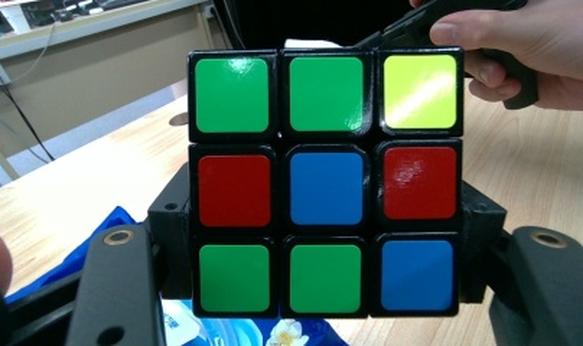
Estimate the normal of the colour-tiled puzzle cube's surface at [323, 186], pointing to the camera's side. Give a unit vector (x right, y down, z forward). [0.00, 0.08, -1.00]
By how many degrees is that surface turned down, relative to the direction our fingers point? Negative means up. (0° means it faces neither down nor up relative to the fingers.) -13
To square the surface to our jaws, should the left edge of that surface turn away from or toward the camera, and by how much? Turn it toward the camera by 3°.
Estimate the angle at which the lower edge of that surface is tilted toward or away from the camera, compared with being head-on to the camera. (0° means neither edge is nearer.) Away by 7°.
